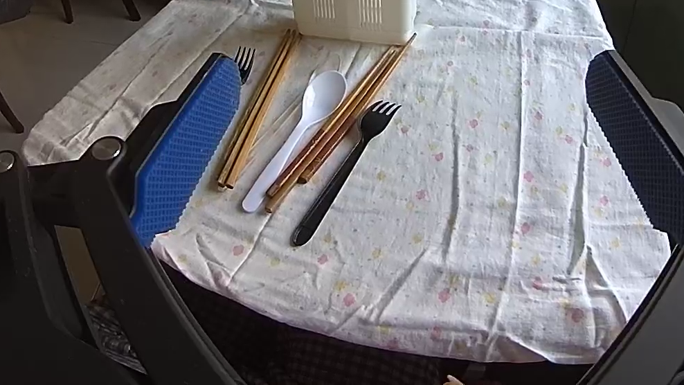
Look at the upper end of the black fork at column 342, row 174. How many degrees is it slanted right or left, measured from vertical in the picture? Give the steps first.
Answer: Ends: upper column 389, row 98; lower column 293, row 247
Result: Right by 33°.
